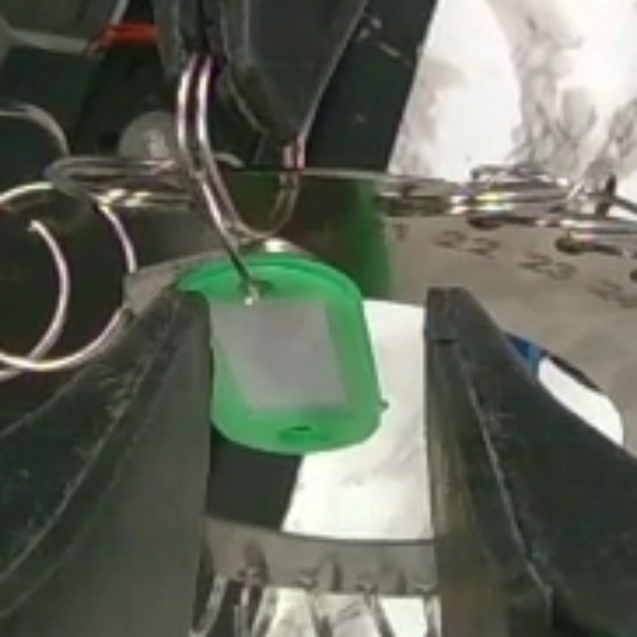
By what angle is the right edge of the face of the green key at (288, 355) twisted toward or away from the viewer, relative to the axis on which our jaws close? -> 0 degrees
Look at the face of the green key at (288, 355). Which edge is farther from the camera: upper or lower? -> the lower edge
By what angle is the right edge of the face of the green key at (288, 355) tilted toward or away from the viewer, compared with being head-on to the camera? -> toward the viewer by 3 degrees
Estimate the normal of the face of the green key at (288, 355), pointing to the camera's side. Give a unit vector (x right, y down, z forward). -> [-0.02, 0.72, -0.69]
